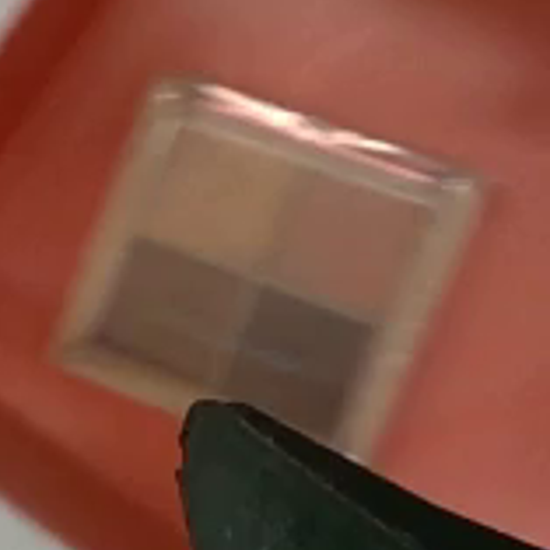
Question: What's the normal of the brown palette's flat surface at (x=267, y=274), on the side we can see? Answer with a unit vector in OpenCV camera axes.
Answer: (0.04, -0.04, -1.00)

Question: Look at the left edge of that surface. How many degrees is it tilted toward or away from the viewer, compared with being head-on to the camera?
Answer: 2° toward the viewer

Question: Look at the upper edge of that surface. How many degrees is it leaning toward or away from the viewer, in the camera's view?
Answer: 2° away from the viewer

